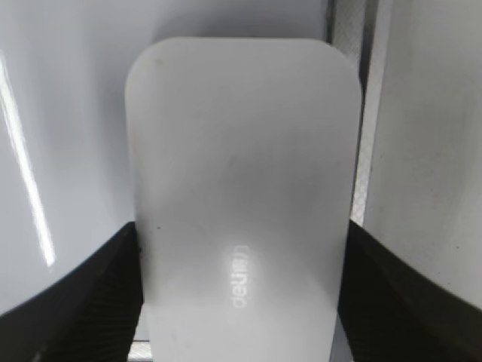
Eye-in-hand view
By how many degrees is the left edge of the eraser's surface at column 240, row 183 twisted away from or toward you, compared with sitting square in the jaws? 2° away
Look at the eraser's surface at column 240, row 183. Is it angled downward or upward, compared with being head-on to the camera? down
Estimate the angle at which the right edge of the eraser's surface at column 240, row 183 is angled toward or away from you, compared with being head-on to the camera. 1° toward
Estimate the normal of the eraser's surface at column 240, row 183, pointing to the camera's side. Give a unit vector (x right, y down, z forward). [-0.01, 0.34, -0.94]
